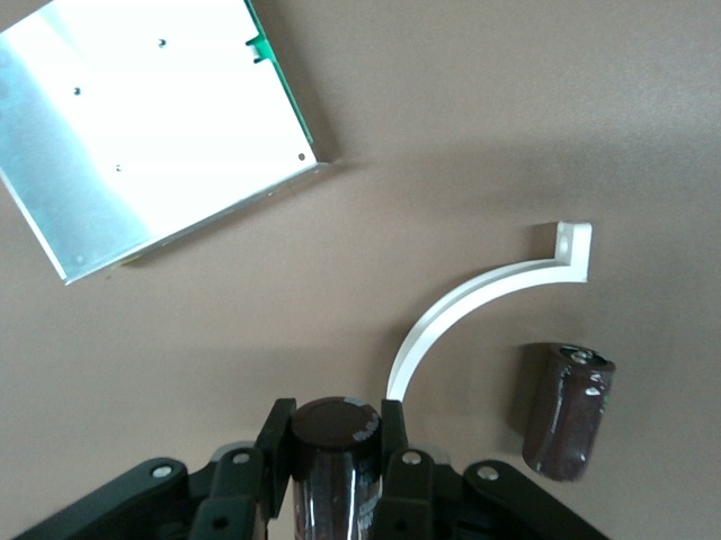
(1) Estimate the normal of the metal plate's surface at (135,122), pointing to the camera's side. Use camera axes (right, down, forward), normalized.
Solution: [-0.10, 0.24, -0.97]
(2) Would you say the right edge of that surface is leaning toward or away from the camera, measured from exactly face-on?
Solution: Toward the camera
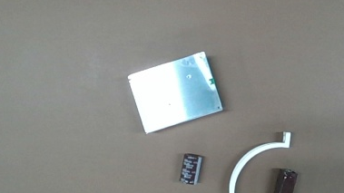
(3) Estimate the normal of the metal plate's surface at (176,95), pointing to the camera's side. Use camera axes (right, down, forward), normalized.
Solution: [-0.11, 0.01, -0.99]
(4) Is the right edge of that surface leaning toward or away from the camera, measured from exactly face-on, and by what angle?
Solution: Toward the camera by 6°
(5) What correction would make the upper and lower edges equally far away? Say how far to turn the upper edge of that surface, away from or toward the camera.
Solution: 0°
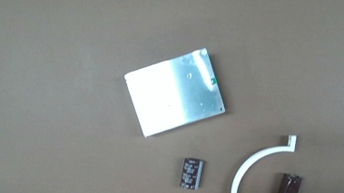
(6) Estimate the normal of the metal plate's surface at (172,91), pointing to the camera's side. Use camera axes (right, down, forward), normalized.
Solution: [-0.11, -0.02, -0.99]
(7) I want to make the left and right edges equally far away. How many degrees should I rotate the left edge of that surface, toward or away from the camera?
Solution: Turn it toward the camera by 6°
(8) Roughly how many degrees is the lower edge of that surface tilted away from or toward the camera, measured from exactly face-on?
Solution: Toward the camera by 2°
